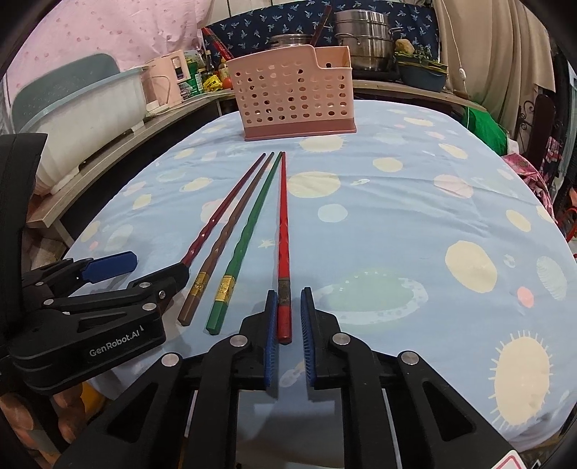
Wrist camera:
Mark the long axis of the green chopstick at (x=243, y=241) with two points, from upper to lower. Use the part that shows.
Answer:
(x=281, y=151) and (x=210, y=334)
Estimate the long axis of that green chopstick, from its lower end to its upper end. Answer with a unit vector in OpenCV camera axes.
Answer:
(0.15, -0.69, 0.71)
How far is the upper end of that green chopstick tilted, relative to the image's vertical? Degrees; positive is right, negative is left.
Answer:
21
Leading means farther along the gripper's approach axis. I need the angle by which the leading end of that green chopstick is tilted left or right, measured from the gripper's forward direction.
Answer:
Right by 9°
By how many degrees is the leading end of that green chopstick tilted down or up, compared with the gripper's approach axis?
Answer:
Up by 31°
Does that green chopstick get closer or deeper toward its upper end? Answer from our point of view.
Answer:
Deeper
